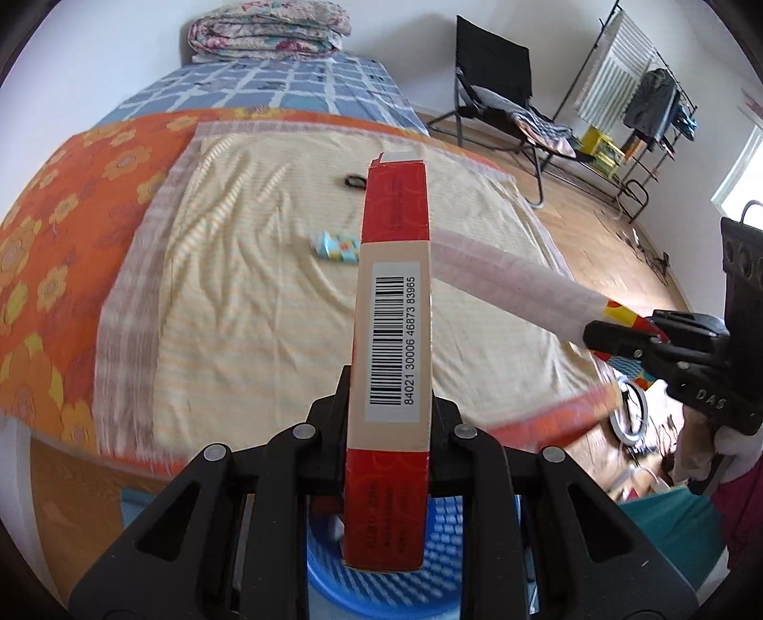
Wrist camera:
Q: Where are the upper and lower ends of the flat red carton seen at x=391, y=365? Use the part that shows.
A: x=400, y=154 and x=378, y=572
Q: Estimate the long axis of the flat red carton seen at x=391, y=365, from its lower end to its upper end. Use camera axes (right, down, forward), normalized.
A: x=0.06, y=-0.94, z=0.34
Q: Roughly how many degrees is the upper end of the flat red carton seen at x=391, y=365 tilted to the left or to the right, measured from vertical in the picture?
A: 3 degrees right
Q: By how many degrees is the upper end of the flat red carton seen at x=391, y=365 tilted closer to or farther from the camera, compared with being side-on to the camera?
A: 16 degrees farther
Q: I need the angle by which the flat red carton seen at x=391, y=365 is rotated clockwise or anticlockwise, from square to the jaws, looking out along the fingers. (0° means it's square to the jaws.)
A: 4 degrees clockwise
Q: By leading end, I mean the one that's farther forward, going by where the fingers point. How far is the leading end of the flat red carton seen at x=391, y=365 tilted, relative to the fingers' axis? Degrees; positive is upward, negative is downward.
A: 53
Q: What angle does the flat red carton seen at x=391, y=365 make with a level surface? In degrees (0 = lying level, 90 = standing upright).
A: 12 degrees
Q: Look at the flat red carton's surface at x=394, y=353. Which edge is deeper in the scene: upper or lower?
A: Upper
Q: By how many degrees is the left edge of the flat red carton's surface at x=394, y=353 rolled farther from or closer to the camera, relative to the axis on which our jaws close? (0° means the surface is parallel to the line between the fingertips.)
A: 5 degrees farther
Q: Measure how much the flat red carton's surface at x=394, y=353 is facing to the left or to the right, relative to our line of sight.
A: 2 degrees left
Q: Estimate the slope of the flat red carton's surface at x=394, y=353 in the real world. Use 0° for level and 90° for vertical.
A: 25 degrees
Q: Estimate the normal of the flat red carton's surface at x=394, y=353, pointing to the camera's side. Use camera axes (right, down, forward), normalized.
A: x=-0.08, y=-0.35, z=-0.93
